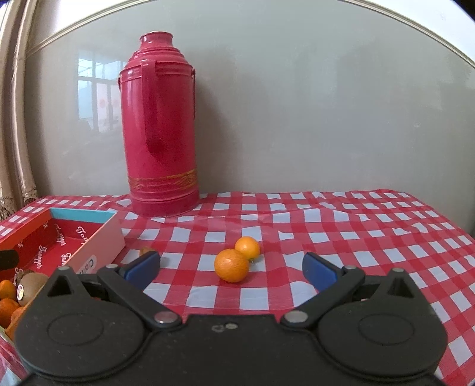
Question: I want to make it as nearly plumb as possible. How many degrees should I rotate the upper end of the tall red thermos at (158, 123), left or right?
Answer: turn it left by 4 degrees

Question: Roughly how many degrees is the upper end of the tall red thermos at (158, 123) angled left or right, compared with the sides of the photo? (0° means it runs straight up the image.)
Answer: 0 degrees

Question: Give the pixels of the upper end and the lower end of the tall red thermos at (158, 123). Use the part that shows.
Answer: (163, 31) and (162, 216)

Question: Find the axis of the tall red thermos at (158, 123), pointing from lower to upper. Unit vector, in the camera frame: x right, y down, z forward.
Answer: x=0.06, y=-0.94, z=-0.34

